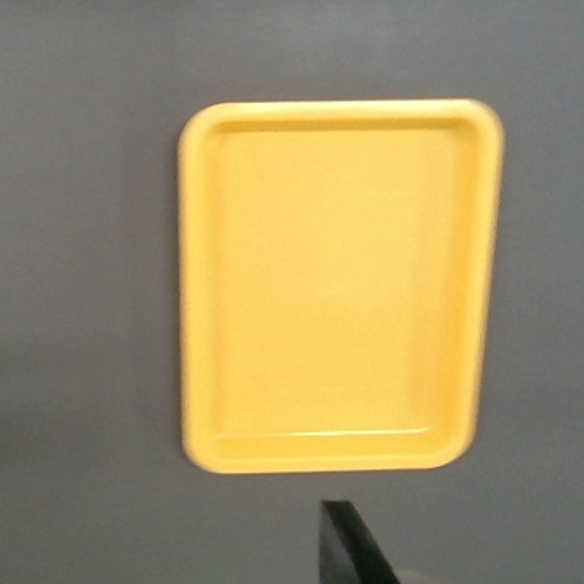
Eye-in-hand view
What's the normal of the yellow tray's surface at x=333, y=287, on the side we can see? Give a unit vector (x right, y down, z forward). (0.19, 0.23, -0.95)
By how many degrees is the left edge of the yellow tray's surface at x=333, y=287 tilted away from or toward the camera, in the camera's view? 15 degrees toward.
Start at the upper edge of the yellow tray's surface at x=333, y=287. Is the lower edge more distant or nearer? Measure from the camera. More distant.
